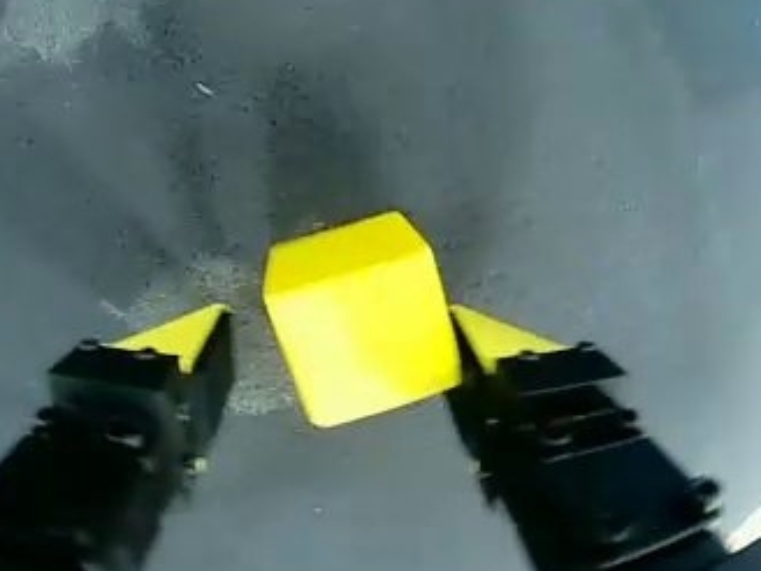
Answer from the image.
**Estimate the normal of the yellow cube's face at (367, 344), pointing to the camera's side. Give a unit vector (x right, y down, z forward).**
(0.17, 0.39, -0.91)

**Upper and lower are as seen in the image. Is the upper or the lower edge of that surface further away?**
the lower edge

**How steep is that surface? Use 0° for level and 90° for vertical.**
1°

